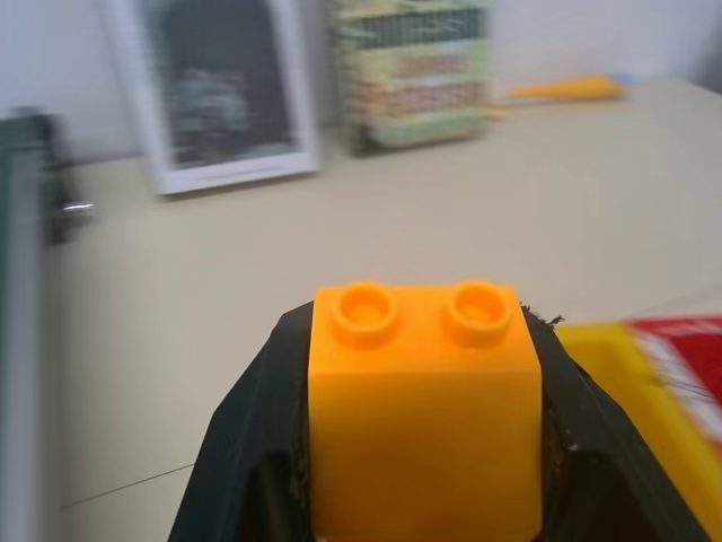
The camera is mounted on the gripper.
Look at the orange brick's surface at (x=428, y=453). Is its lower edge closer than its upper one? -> no
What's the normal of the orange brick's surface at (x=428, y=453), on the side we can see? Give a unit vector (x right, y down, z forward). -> [0.00, 0.13, -0.99]
